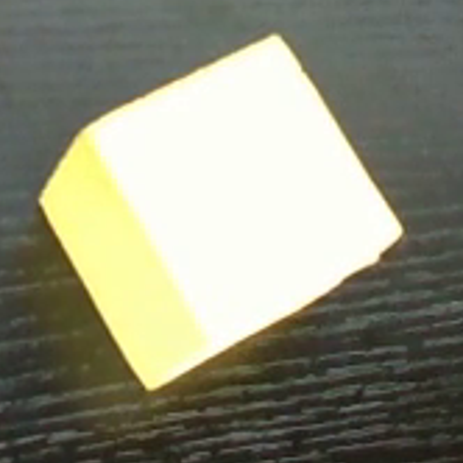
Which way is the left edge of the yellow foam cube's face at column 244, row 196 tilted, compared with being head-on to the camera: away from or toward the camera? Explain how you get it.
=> Normal (right, down, forward): (0.28, -0.31, -0.91)
Result: toward the camera
